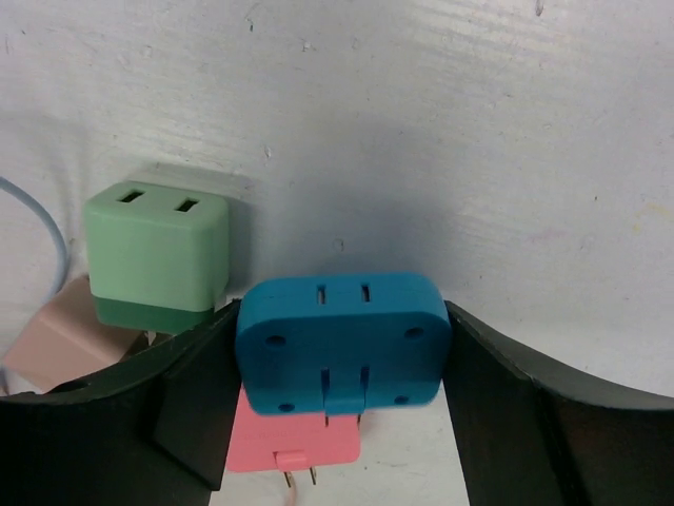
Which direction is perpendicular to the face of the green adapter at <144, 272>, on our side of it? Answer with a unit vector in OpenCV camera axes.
x=-0.07, y=0.42, z=-0.91
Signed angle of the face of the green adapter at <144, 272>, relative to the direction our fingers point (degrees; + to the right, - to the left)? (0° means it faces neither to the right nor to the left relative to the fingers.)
-3
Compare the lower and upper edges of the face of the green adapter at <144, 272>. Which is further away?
the lower edge
